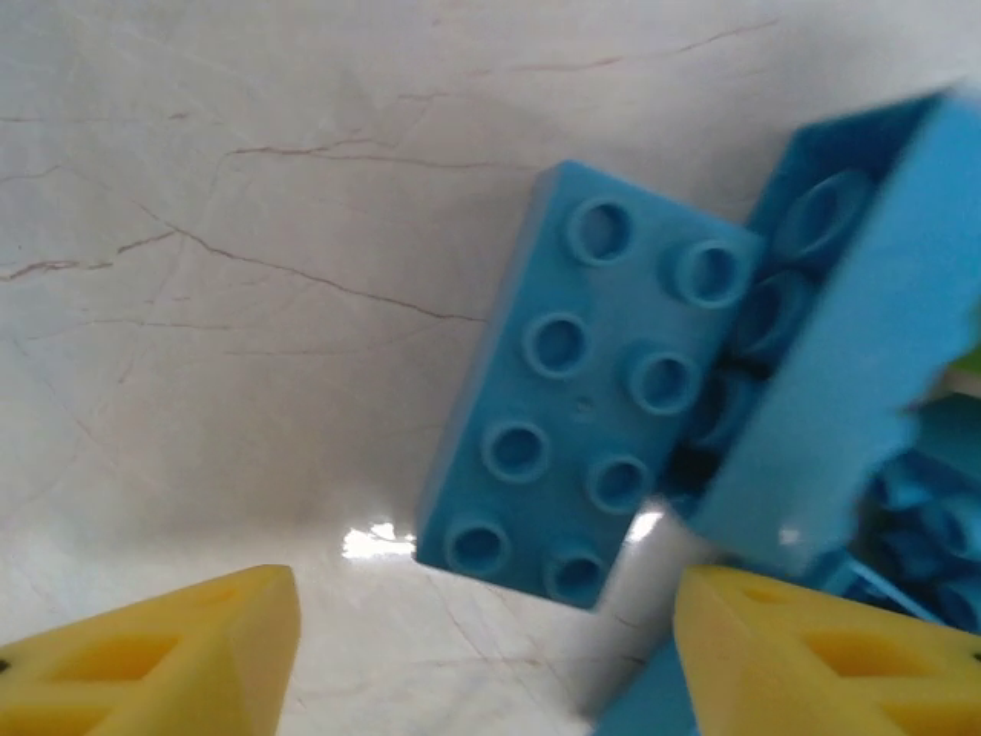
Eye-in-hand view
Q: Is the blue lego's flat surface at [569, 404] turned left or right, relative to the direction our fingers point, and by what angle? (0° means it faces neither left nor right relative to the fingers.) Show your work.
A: Normal (right, down, forward): [0.05, 0.21, -0.98]
Fingers: [-0.02, -0.44, 0.90]
Result: 2 degrees right
